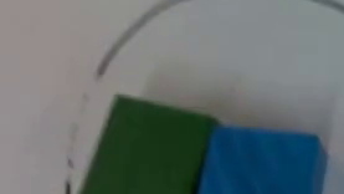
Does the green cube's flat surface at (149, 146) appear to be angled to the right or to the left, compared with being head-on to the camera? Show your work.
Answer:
Normal (right, down, forward): [-0.29, -0.22, -0.93]
Result: to the left
